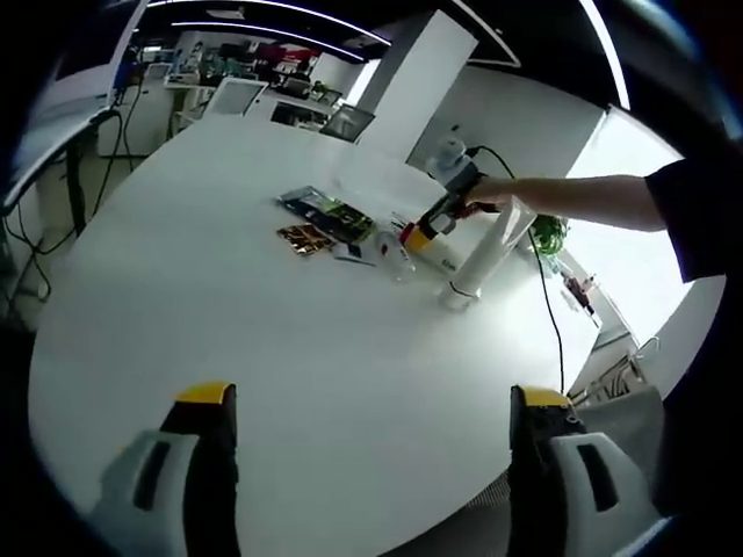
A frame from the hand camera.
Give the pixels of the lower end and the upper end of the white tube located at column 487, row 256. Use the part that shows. column 447, row 307 and column 525, row 204
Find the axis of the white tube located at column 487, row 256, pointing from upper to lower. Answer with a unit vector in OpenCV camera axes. x=-0.40, y=0.72, z=0.57
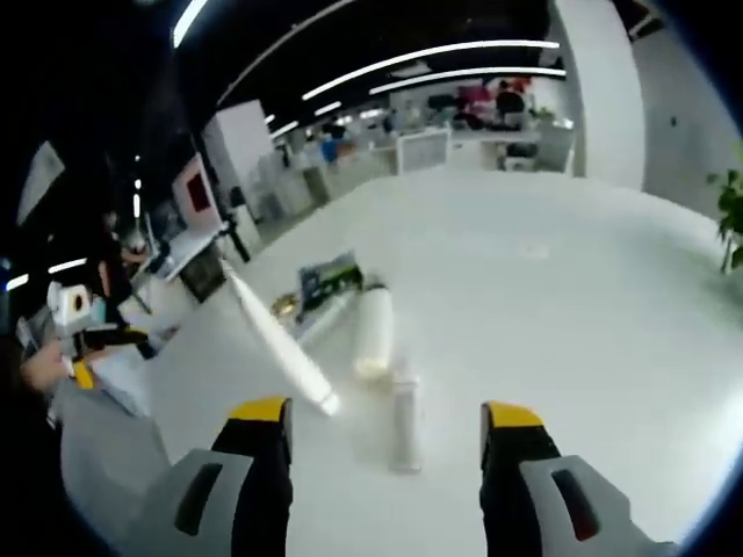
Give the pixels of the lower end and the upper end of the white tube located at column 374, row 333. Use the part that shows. column 373, row 380 and column 375, row 286
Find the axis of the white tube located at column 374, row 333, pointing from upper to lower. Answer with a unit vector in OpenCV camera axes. x=-0.03, y=0.59, z=-0.81
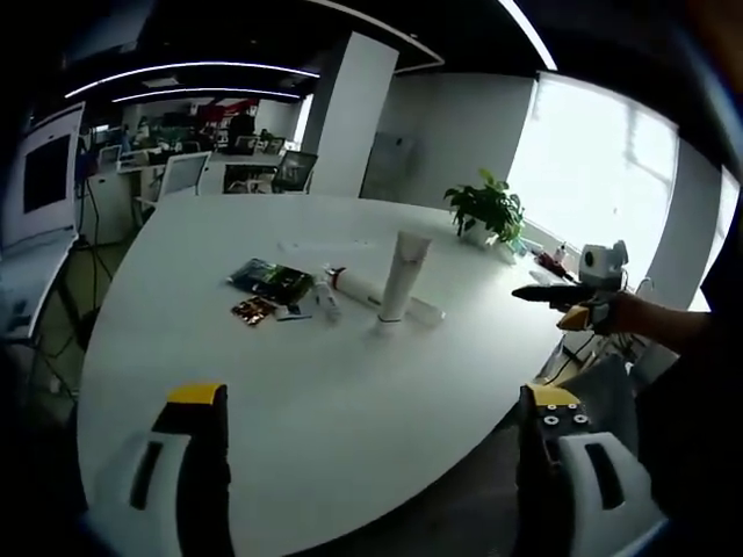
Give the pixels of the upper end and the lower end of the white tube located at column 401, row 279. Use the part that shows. column 415, row 235 and column 387, row 323
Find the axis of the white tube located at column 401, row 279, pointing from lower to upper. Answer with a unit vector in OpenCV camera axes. x=0.22, y=-0.86, z=-0.46
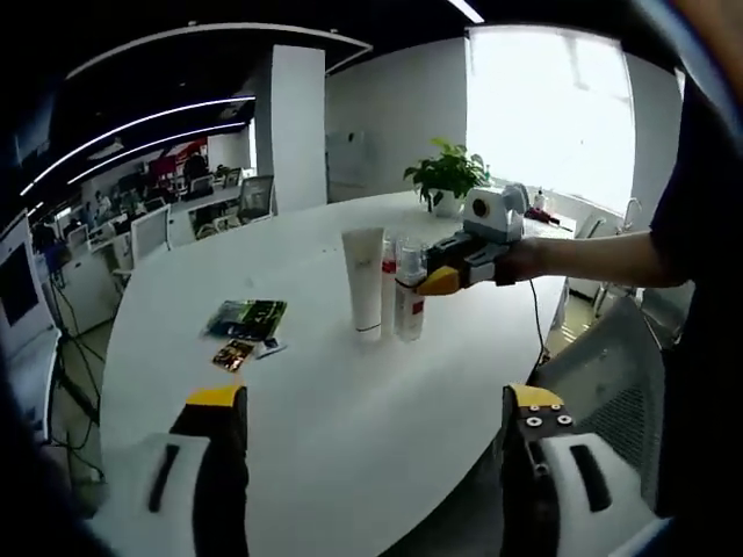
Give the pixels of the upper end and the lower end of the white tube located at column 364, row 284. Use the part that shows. column 363, row 228 and column 366, row 339
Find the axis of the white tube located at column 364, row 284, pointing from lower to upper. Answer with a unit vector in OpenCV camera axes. x=-0.01, y=-0.89, z=-0.46
